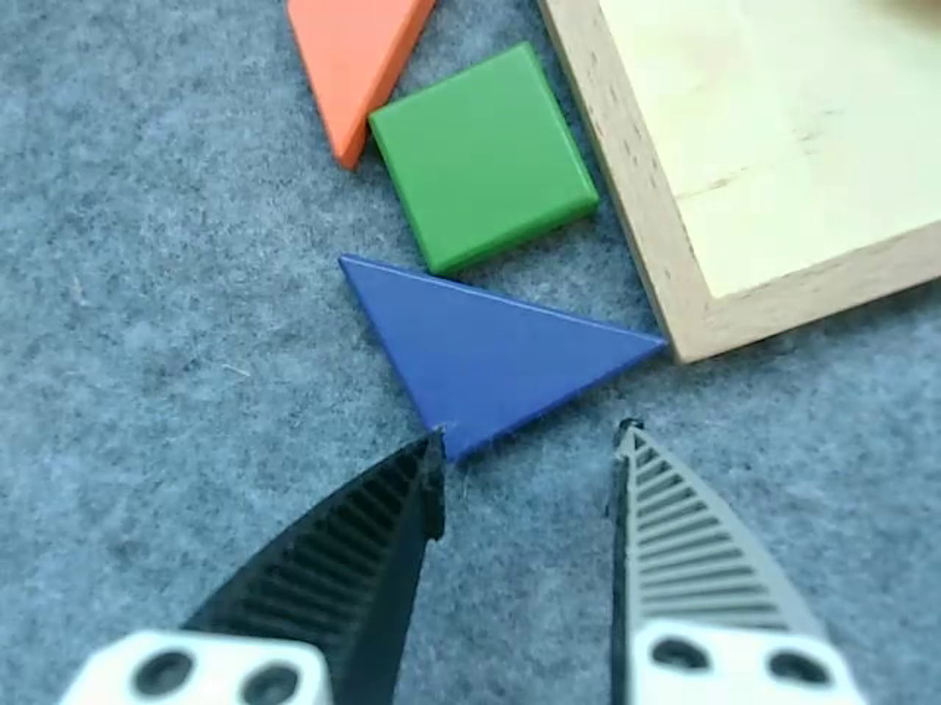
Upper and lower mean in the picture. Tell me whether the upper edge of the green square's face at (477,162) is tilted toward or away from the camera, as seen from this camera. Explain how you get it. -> Normal (right, down, forward): x=-0.10, y=-0.10, z=-0.99
Result: Away from the camera
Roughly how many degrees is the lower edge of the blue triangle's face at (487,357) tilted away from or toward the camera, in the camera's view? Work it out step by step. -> Normal (right, down, forward): x=-0.10, y=-0.08, z=-0.99
Result: Toward the camera by 4 degrees
